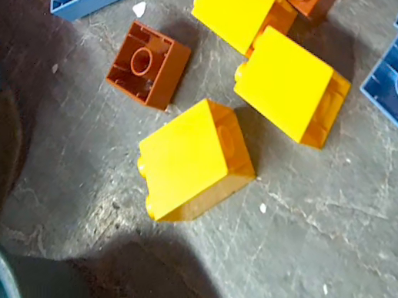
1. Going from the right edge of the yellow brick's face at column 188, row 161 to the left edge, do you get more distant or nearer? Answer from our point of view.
more distant
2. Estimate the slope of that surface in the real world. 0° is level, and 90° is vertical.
0 degrees
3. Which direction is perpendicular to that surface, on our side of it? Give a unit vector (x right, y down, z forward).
(-0.47, -0.10, -0.88)
